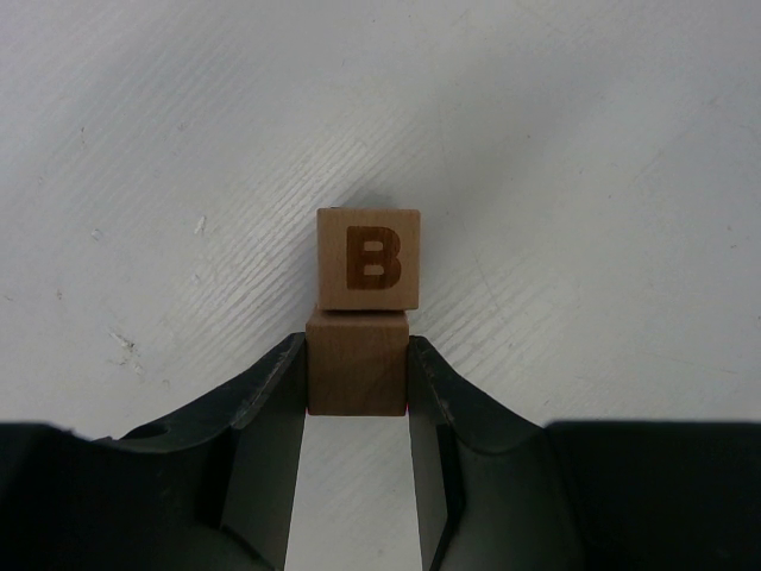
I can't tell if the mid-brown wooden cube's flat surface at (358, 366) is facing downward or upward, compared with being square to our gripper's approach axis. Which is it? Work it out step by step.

Normal (right, down, forward): (0.04, 0.20, -0.98)
Fingers: (0.00, -0.76, 0.65)
Result: up

